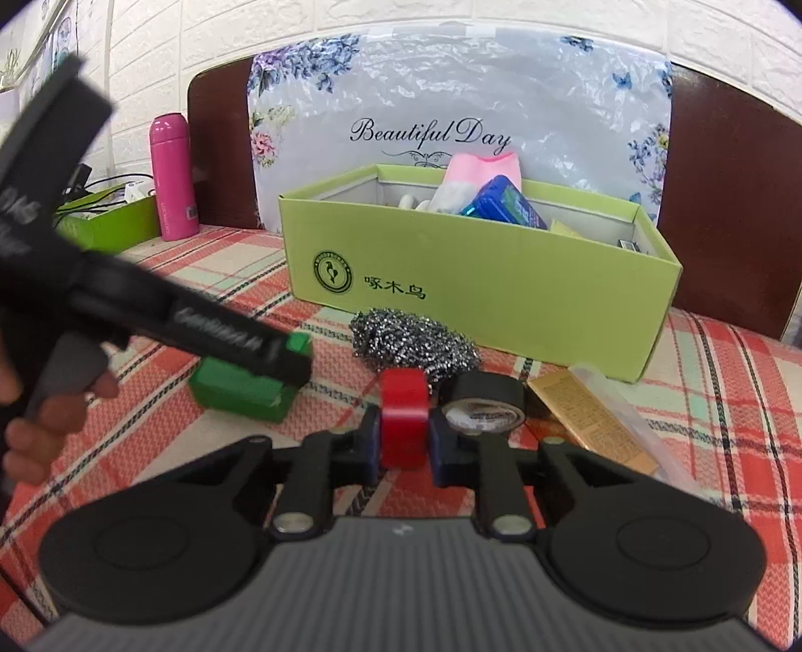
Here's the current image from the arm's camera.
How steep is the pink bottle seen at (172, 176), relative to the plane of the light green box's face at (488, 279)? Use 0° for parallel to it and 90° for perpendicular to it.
4 degrees.
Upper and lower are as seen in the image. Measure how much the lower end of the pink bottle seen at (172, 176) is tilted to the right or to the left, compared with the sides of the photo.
8 degrees right.
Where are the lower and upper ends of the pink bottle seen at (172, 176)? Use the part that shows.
(183, 238) and (165, 114)
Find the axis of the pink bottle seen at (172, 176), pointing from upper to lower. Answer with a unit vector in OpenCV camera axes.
x=0.03, y=0.86, z=0.50
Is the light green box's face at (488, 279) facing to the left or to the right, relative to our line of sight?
Left.
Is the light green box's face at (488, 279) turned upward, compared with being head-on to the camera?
Nope.
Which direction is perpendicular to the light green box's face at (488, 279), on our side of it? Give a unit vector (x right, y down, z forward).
x=-0.42, y=0.53, z=-0.74
